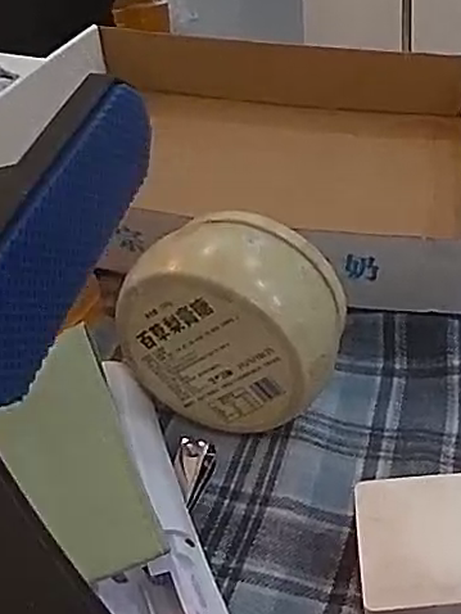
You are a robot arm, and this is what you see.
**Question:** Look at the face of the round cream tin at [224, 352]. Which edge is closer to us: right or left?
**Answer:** Right

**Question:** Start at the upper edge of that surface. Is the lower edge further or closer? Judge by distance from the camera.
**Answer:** Further

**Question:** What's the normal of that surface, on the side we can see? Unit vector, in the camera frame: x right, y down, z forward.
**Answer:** x=-0.36, y=0.49, z=-0.79

